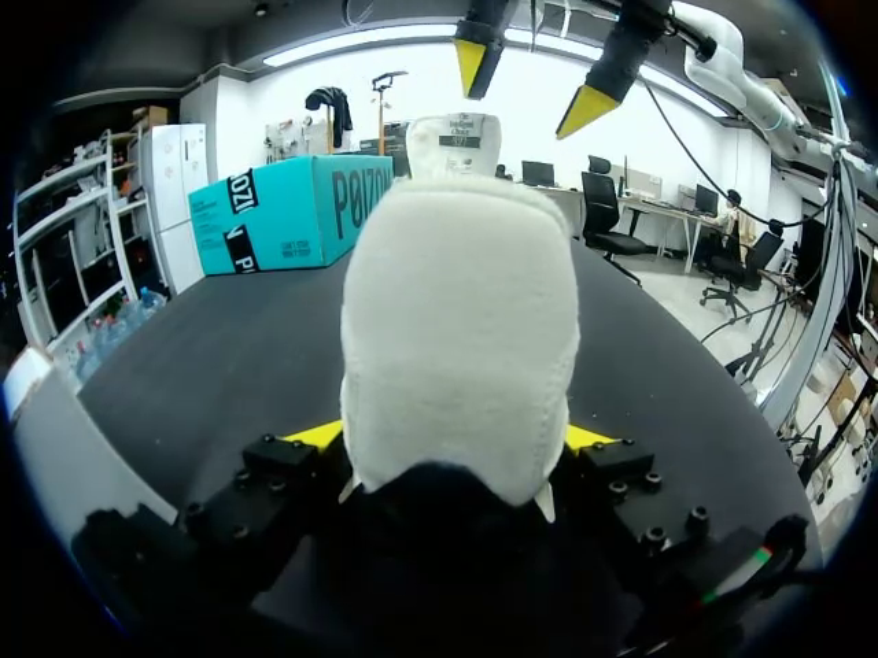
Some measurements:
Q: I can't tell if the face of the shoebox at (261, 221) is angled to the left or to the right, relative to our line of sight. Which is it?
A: left
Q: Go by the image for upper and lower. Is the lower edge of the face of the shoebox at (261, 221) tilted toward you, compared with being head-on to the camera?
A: no
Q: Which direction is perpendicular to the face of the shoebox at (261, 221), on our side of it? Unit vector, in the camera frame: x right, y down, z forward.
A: x=-0.08, y=0.55, z=-0.83
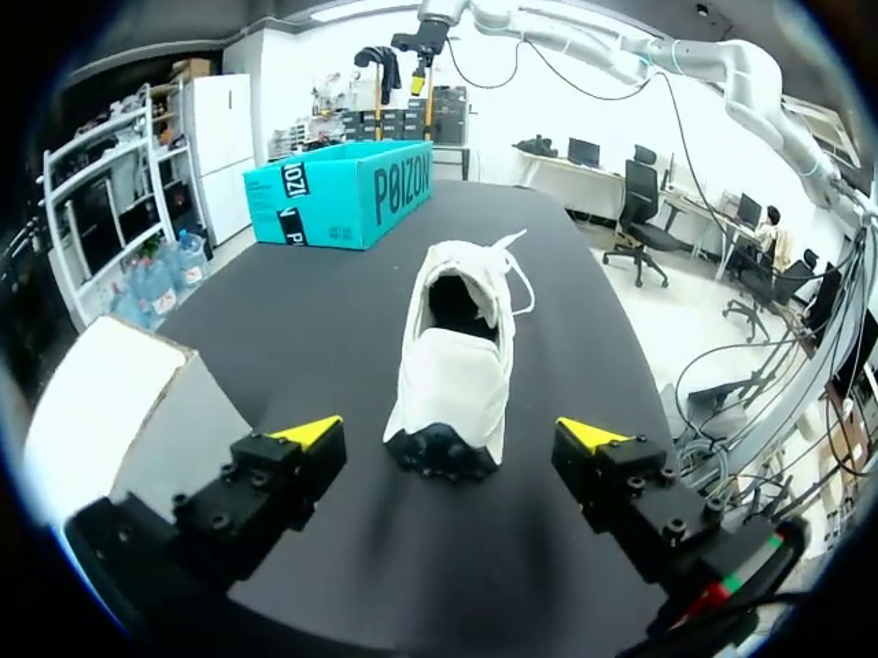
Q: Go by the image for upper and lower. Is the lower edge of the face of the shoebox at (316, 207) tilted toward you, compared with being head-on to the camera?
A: no
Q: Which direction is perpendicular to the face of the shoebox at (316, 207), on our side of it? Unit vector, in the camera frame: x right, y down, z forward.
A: x=-0.24, y=0.64, z=-0.73
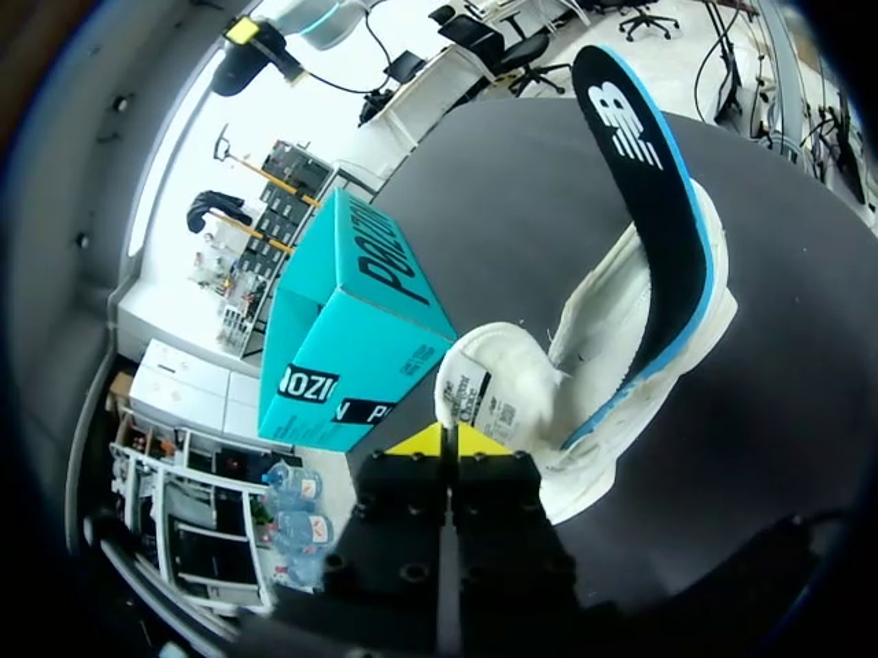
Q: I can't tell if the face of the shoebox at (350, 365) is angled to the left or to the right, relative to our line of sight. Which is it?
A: right
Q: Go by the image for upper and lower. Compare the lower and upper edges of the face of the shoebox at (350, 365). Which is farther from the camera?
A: lower
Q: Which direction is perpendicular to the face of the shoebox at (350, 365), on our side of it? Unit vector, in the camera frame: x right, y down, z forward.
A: x=0.34, y=0.63, z=-0.69
